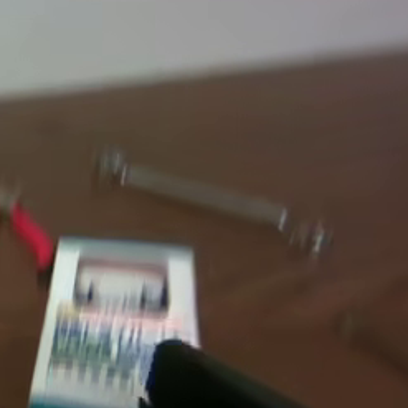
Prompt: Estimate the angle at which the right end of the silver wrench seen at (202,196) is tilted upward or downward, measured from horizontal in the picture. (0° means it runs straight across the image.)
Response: Down by 17°

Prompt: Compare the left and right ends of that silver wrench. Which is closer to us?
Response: Right

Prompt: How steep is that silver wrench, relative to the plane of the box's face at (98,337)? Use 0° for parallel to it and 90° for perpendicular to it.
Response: 2°

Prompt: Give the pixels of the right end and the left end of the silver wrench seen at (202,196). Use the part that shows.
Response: (333,235) and (95,163)

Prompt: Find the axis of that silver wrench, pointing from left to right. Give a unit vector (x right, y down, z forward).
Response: x=0.91, y=0.32, z=-0.26

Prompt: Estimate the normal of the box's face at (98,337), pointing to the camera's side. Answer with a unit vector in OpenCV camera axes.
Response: x=0.09, y=-0.83, z=-0.55

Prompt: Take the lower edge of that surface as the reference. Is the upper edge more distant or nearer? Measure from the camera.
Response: More distant

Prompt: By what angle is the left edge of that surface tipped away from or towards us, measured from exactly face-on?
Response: Towards by 2°

